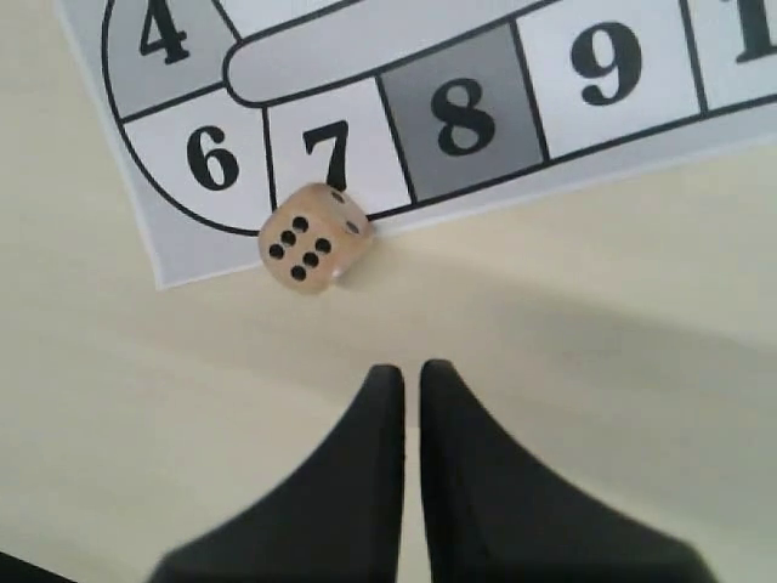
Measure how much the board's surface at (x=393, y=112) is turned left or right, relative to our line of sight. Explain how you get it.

Normal (right, down, forward): x=-0.25, y=0.31, z=-0.92
Result: 14 degrees left

